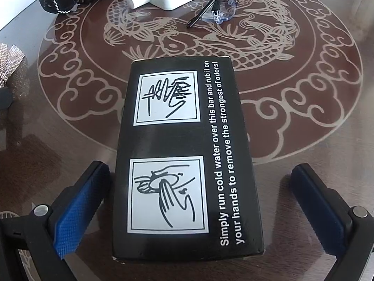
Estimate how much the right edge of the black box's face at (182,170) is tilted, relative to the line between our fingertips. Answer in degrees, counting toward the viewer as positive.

0

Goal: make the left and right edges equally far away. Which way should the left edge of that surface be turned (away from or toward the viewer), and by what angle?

Turn it 4° toward the viewer

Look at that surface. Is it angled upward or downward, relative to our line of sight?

Up

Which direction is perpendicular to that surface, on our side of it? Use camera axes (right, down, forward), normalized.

x=-0.04, y=-0.45, z=-0.89

